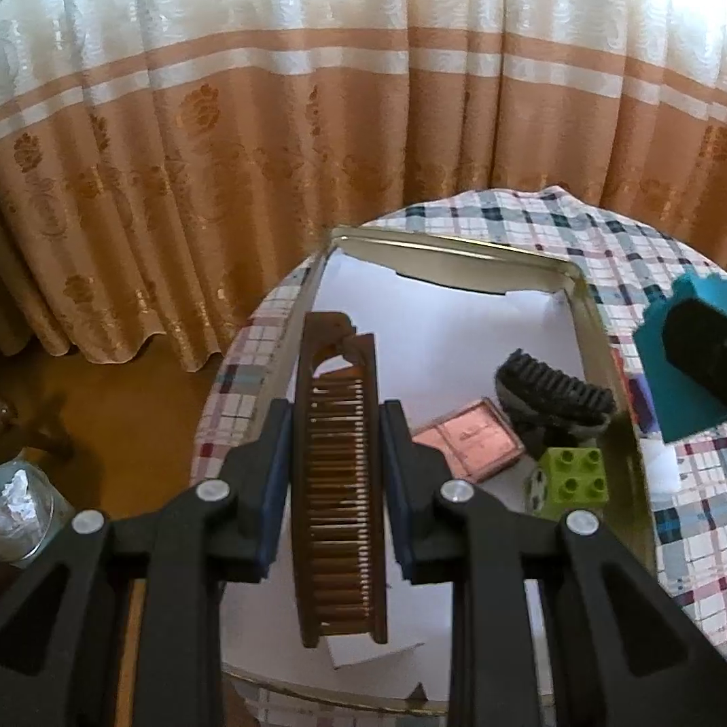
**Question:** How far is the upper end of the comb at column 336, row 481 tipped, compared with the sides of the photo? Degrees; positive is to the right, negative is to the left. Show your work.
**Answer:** Ends: upper column 335, row 312; lower column 337, row 647
Result: 0

